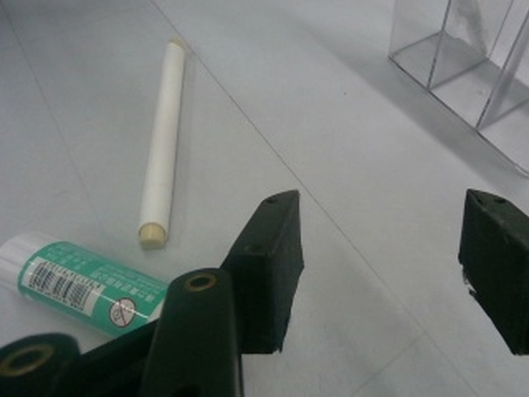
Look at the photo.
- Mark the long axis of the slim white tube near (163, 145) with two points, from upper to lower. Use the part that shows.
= (175, 39) and (152, 247)
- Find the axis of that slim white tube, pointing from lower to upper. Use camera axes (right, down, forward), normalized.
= x=-0.07, y=-0.82, z=0.56
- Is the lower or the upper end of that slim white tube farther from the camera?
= upper
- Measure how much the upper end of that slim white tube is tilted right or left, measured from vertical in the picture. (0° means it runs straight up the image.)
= 6 deg right
